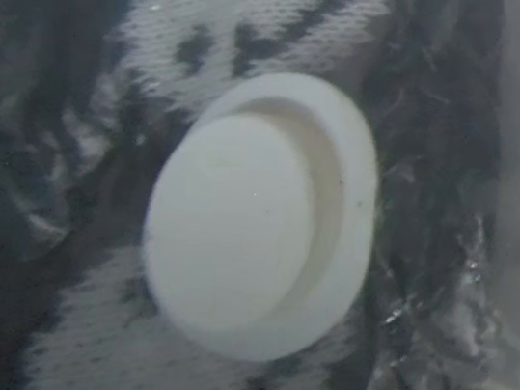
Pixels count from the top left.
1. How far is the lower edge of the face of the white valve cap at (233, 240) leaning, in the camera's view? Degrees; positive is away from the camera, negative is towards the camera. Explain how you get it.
Normal (right, down, forward): (-0.61, -0.09, -0.78)
Result: -3
